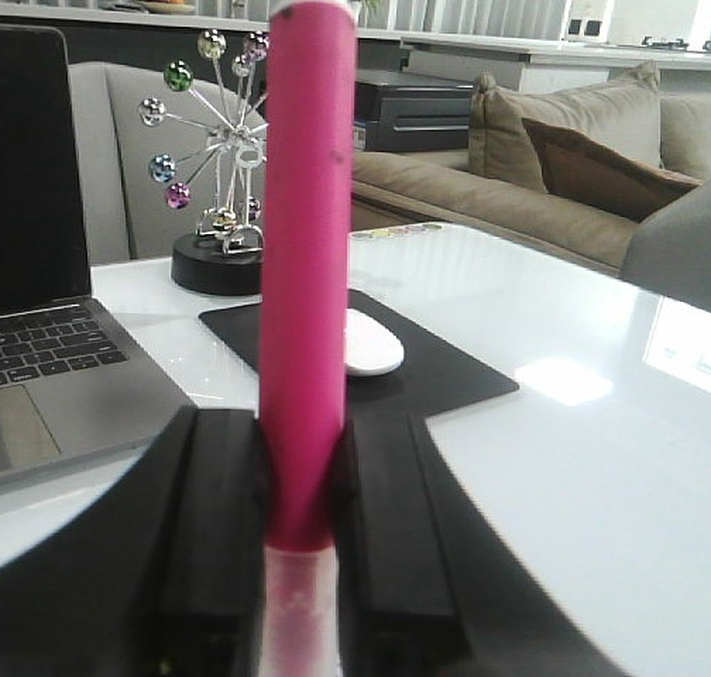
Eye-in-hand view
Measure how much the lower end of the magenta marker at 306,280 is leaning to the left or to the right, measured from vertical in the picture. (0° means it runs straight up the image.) Left by 2°.
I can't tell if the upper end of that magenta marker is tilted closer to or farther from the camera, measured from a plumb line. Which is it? Farther.
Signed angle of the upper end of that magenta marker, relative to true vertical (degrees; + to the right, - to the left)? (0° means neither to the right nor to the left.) -5
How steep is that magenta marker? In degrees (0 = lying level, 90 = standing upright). 73°.
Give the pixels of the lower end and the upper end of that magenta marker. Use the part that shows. 298,551 and 314,0
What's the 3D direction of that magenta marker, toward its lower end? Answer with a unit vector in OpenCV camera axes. (-0.04, 0.99, 0.14)
